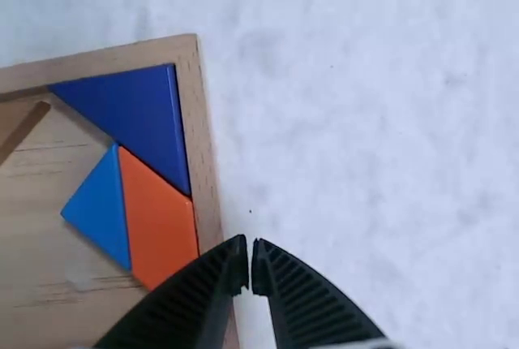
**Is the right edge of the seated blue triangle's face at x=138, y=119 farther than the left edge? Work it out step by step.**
Normal (right, down, forward): [-0.08, -0.06, -0.99]
Result: No.

